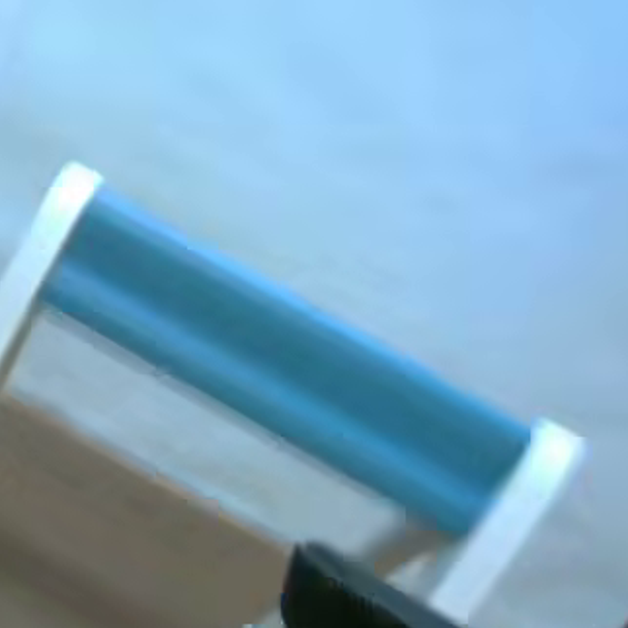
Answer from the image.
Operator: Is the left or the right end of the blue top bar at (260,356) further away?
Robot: right
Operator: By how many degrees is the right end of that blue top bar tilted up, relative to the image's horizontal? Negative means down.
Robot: -30
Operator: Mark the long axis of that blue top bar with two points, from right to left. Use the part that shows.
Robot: (499,492) and (65,245)
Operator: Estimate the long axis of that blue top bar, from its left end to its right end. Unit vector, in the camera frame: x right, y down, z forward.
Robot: x=0.83, y=0.51, z=0.21
